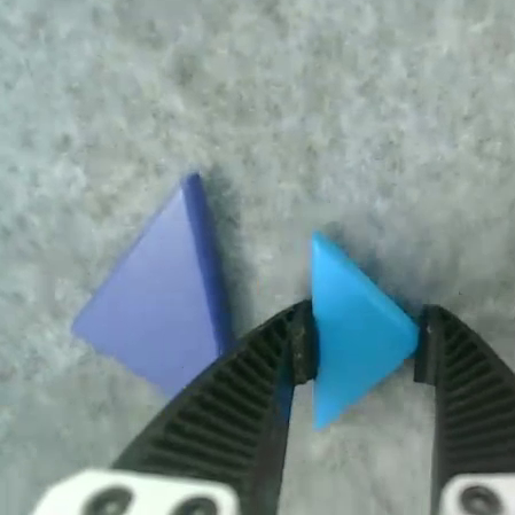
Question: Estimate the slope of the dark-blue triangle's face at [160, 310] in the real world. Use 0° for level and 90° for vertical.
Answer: 3°.

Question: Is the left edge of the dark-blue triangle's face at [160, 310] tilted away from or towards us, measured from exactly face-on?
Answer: Away from us.

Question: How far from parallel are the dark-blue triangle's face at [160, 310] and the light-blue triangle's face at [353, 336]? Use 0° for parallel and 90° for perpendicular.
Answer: 4°.

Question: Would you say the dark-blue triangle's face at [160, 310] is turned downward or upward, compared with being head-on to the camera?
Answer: Downward.

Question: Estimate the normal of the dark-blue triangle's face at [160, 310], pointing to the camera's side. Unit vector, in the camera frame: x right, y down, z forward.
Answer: [-0.26, 0.36, -0.89]

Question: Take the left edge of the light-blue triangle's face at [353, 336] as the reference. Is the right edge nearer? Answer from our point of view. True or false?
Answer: True.

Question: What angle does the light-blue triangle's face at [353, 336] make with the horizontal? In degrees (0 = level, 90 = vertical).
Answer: 7°.

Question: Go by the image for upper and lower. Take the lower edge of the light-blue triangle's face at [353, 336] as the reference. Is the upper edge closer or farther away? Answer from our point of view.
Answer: Closer.

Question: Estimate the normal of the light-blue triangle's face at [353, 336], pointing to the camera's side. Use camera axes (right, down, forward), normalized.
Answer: [-0.33, 0.36, -0.87]

